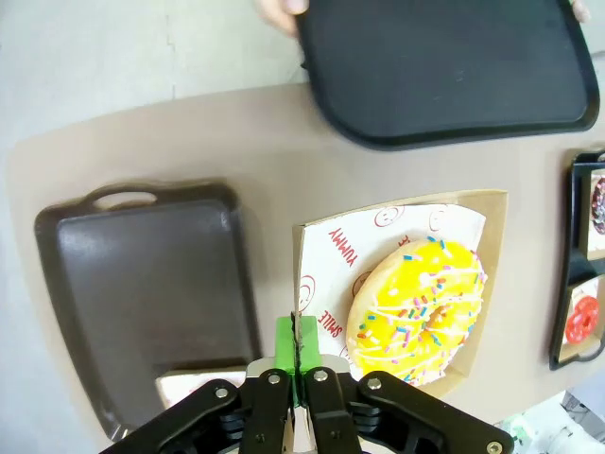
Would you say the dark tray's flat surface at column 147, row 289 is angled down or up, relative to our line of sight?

down

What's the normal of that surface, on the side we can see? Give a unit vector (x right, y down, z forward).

(0.08, 0.17, -0.98)

